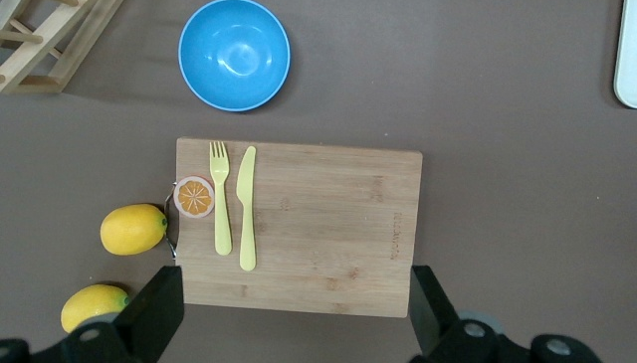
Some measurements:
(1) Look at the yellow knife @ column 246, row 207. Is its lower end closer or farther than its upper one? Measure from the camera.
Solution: farther
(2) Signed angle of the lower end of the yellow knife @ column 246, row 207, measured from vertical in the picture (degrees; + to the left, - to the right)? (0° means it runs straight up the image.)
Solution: -2
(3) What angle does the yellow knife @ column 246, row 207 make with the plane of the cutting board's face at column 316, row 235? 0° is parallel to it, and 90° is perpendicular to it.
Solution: 1°
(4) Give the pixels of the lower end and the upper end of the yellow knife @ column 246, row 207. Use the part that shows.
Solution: column 248, row 270 and column 244, row 146
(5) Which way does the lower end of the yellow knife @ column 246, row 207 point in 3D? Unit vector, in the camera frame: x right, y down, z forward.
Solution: x=0.01, y=0.97, z=0.25
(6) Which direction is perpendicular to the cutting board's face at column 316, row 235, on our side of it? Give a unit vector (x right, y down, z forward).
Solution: x=-0.03, y=0.26, z=-0.96
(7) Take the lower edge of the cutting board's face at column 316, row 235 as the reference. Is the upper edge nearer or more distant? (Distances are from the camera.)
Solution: nearer
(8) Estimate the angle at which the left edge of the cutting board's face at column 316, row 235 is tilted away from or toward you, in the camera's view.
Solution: 2° away
